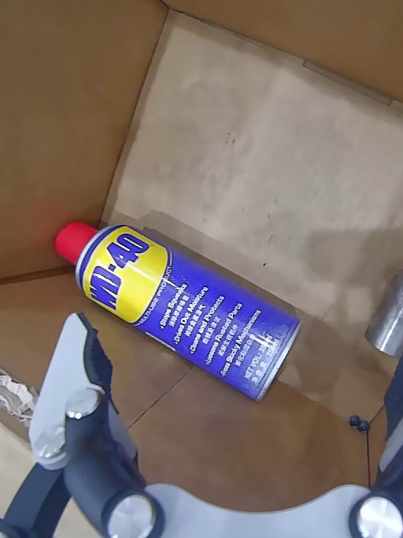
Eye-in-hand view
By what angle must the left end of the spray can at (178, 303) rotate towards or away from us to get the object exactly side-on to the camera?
Turn it towards us by 22°.
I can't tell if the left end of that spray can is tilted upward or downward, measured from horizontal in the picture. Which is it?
Upward.
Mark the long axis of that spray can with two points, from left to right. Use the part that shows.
(59, 231) and (281, 364)
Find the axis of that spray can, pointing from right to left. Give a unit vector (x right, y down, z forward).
(-0.82, -0.47, 0.33)
